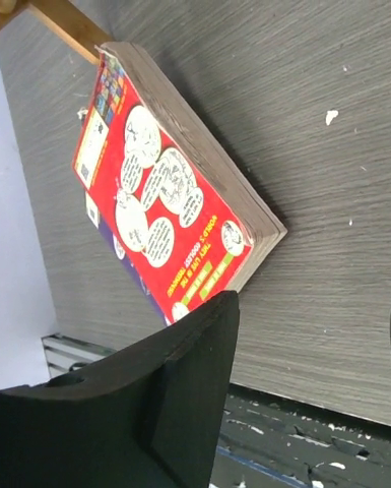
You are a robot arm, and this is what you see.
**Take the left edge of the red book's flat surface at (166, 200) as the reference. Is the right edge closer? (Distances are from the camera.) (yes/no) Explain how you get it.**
Normal (right, down, forward): (-0.78, 0.18, -0.60)
Result: yes

